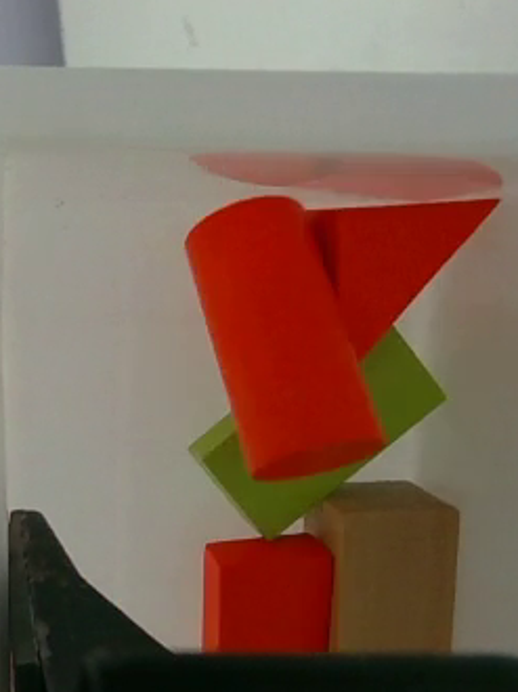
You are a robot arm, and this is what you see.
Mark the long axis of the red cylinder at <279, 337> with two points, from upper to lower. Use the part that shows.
<238, 201> and <319, 472>
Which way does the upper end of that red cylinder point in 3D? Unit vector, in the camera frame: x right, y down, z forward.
(-0.27, -0.92, 0.27)
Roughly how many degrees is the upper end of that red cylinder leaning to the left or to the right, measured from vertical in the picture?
17° left
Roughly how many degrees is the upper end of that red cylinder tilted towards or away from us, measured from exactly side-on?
16° away
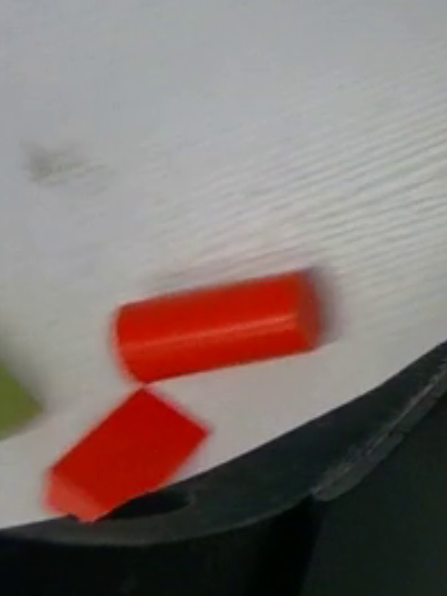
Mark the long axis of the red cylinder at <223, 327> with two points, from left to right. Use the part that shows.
<115, 349> and <320, 308>
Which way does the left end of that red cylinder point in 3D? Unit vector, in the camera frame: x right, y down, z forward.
(-0.92, 0.19, 0.34)
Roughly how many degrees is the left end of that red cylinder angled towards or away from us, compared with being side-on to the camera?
20° away
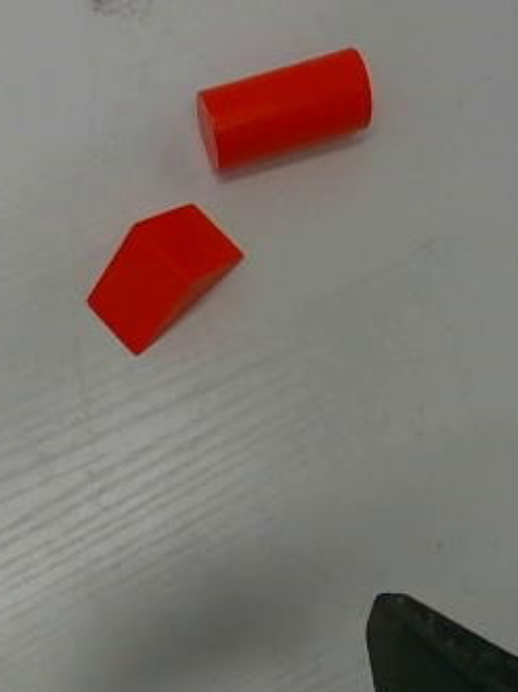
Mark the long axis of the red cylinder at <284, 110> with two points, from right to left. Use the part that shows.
<369, 85> and <202, 134>
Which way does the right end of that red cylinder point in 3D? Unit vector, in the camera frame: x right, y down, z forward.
(0.94, -0.28, 0.19)
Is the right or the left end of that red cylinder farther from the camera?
right
